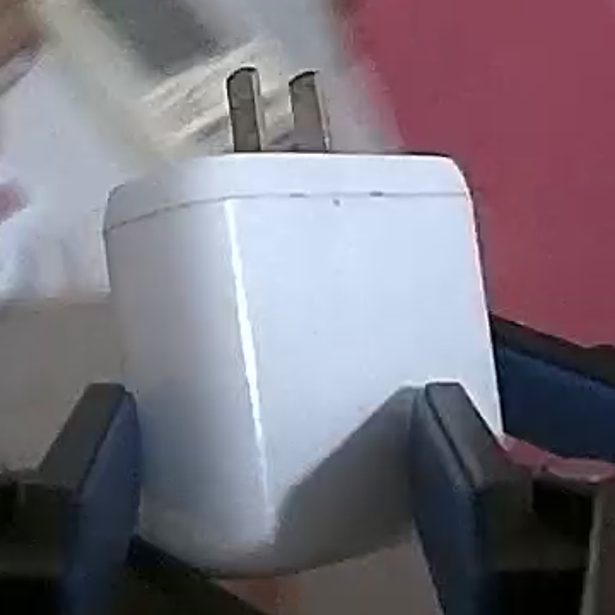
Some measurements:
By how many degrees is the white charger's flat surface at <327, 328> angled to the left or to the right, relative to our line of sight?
32° to the right
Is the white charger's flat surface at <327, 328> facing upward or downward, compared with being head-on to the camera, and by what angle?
7° upward
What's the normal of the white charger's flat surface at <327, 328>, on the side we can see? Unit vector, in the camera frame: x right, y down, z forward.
x=0.52, y=-0.11, z=-0.85
